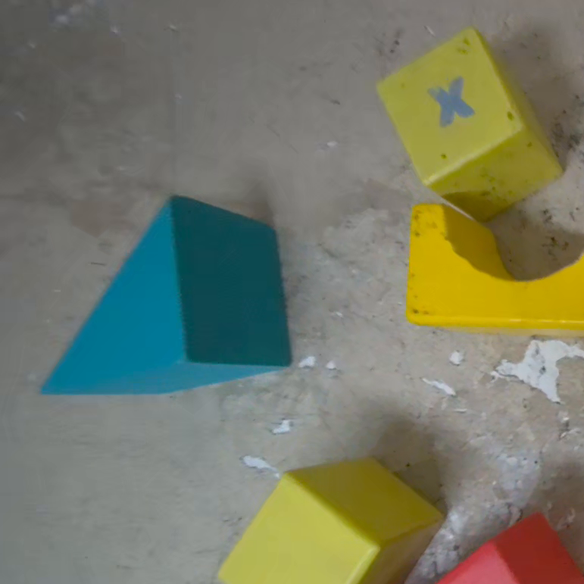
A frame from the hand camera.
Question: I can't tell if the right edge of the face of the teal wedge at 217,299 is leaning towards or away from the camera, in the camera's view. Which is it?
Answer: away

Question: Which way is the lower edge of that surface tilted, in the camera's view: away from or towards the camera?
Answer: towards

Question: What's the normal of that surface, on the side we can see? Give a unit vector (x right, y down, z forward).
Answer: x=0.73, y=-0.21, z=-0.65

